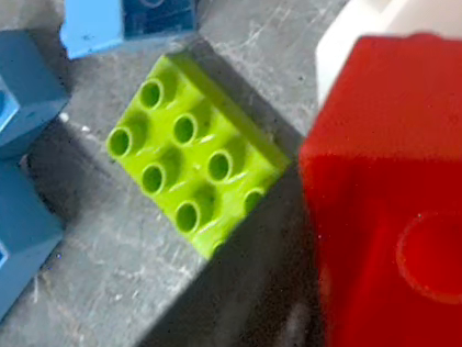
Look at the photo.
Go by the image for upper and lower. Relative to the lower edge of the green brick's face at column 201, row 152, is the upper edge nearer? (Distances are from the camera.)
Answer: Yes.
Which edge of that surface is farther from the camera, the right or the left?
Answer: Left.
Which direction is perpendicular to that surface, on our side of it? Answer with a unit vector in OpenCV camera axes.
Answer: [-0.58, 0.15, -0.80]
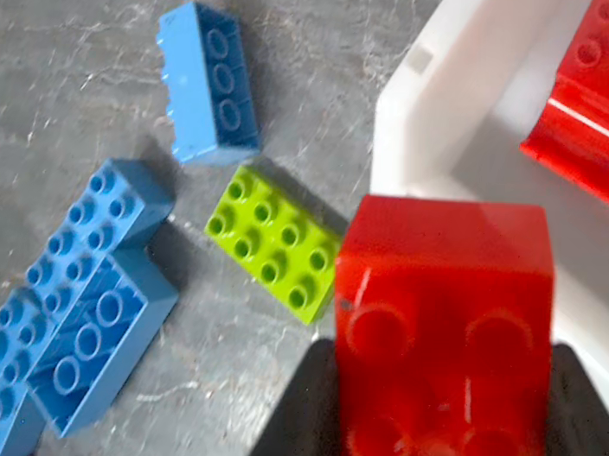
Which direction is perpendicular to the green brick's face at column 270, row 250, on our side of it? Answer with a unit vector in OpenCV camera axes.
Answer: [-0.50, 0.05, -0.86]
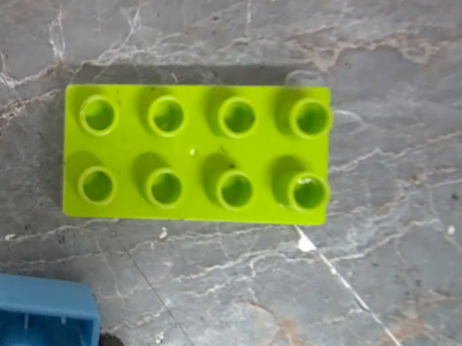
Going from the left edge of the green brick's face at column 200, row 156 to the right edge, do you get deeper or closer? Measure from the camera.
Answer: Deeper.
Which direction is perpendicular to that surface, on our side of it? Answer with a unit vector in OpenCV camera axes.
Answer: [0.46, 0.04, -0.89]
